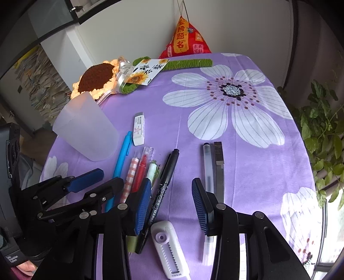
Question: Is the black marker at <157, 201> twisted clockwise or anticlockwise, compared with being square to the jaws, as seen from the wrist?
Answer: Clockwise

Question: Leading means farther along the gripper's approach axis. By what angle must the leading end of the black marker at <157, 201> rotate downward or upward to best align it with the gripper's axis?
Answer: Turn it 50° down

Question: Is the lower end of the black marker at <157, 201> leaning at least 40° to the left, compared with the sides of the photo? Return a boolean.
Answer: False

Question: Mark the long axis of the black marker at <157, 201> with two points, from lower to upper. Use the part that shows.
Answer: <136, 253> and <177, 149>

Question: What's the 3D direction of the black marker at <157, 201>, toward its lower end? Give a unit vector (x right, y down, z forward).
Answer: [-0.33, 0.83, -0.45]

